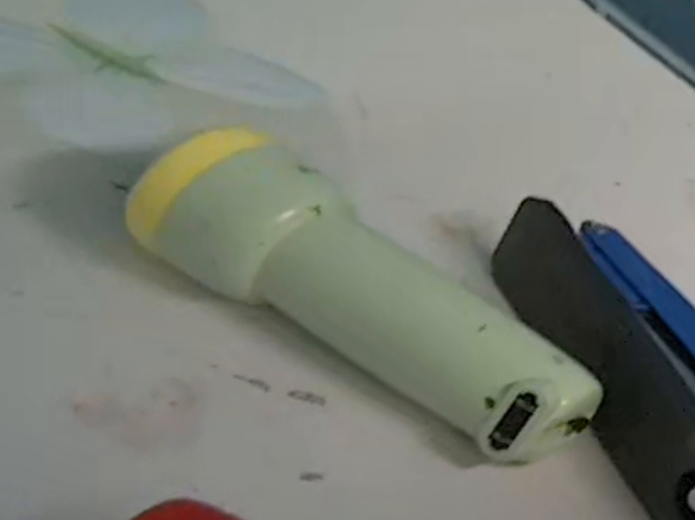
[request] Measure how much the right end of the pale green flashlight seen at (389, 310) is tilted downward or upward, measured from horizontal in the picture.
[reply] downward by 34 degrees
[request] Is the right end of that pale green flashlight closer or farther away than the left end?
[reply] closer
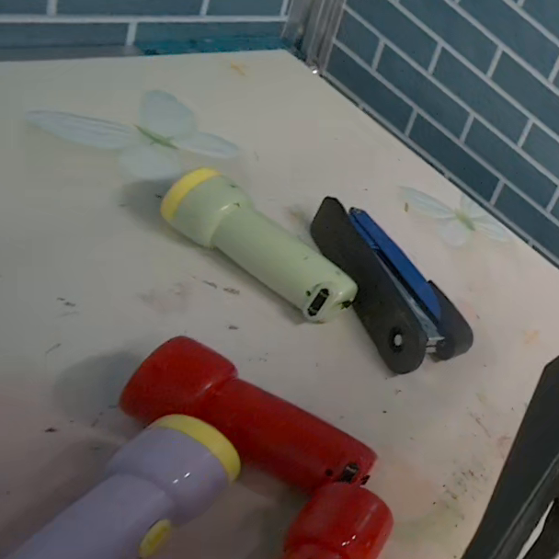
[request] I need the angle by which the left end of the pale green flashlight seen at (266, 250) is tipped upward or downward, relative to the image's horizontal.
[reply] upward by 36 degrees
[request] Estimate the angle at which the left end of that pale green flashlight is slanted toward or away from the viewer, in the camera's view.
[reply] away from the viewer by 25 degrees
